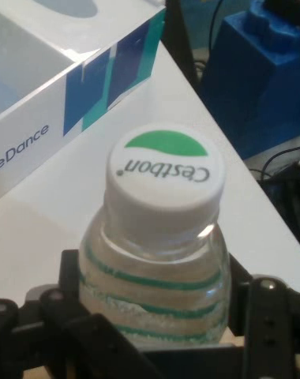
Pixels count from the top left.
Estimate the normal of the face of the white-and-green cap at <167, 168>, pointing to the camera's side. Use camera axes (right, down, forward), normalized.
[0.09, -0.65, -0.76]
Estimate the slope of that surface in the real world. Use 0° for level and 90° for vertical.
8°
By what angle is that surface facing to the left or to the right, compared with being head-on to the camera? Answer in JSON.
{"direction": "right", "degrees": 9}
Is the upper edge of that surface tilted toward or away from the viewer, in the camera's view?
away
